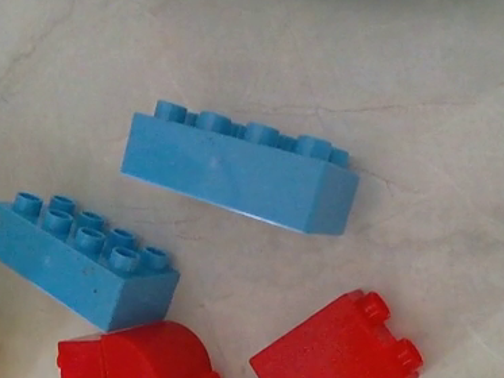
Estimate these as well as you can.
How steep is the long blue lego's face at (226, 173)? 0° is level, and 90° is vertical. 1 degree
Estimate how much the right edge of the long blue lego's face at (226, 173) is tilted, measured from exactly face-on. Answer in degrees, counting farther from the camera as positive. -29
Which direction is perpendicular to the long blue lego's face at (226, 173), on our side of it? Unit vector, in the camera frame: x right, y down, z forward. x=-0.44, y=-0.10, z=-0.89
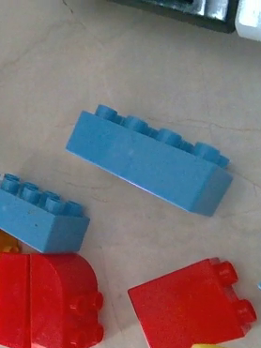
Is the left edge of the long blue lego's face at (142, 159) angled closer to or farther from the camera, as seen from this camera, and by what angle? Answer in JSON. {"direction": "farther", "degrees": 23}
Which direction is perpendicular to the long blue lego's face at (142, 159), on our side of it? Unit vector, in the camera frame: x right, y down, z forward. x=-0.41, y=-0.17, z=-0.90
